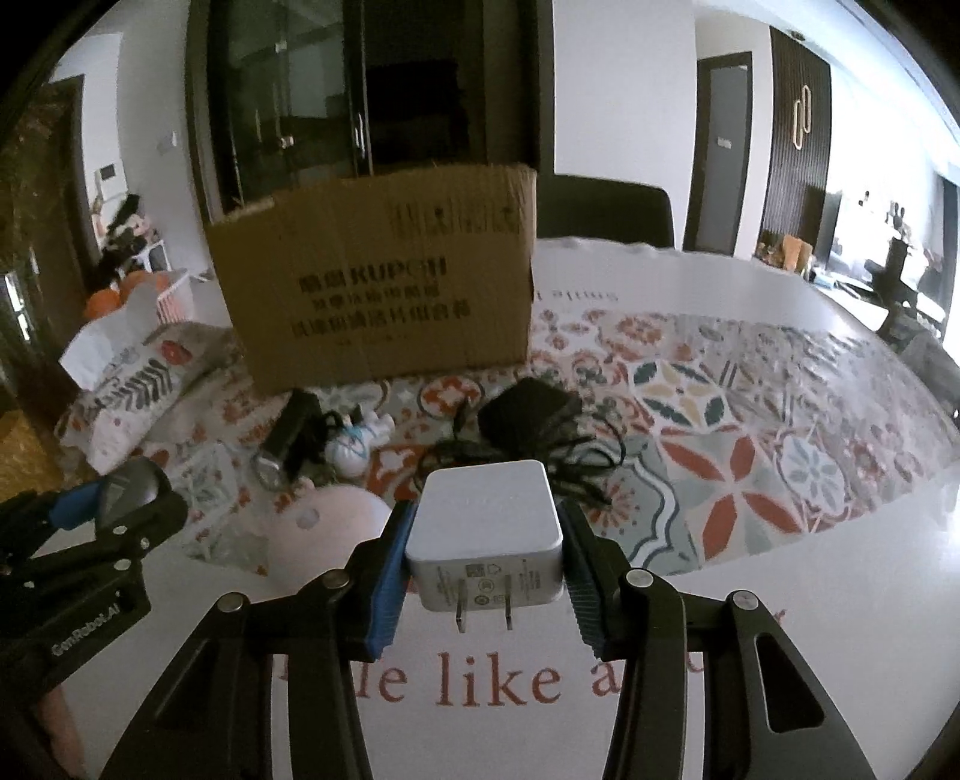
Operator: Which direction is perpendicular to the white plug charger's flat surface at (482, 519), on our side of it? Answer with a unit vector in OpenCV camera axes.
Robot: x=-0.10, y=-0.90, z=-0.43
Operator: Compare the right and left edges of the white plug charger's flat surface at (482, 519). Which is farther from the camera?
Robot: Left
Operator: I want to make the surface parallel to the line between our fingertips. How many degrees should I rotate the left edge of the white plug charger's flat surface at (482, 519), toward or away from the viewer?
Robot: Turn it 6° toward the viewer
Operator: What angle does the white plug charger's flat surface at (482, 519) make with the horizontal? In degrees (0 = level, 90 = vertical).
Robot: 13°
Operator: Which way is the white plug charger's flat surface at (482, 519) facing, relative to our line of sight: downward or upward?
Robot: Up
